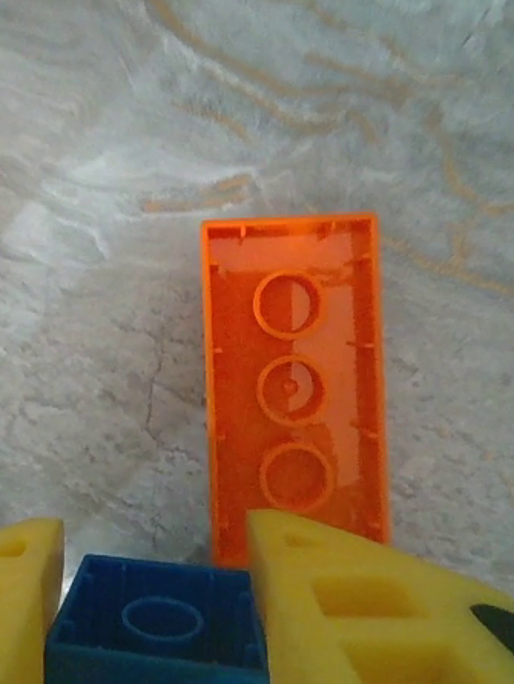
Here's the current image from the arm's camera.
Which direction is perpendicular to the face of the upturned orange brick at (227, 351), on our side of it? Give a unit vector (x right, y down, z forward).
x=0.10, y=-0.04, z=-0.99
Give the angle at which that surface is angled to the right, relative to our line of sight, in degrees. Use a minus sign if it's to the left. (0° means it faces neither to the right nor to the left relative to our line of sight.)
3
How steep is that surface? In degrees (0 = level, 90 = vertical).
4°.
